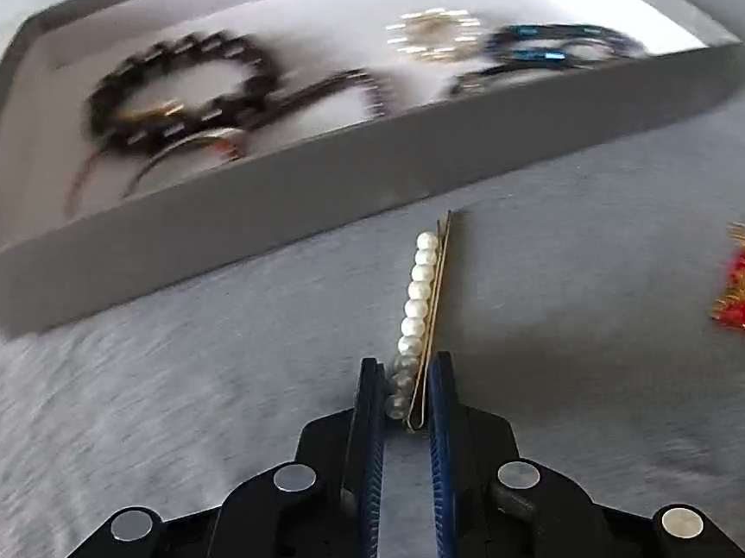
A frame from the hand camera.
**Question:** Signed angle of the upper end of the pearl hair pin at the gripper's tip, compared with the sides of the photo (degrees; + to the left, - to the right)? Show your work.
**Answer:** Ends: upper (437, 210); lower (400, 428)
Result: -10

